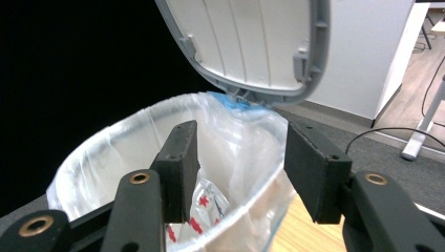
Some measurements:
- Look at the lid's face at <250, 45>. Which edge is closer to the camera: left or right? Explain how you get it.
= Normal (right, down, forward): [-0.61, 0.67, -0.42]
Result: Right
